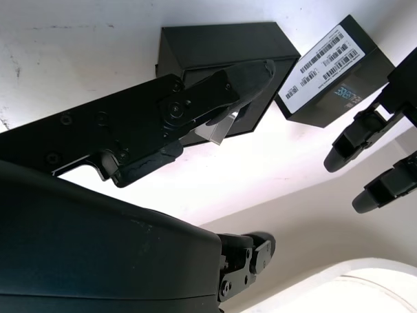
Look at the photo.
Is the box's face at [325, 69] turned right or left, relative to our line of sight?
left
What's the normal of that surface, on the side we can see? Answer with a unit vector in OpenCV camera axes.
x=-0.68, y=0.04, z=-0.73
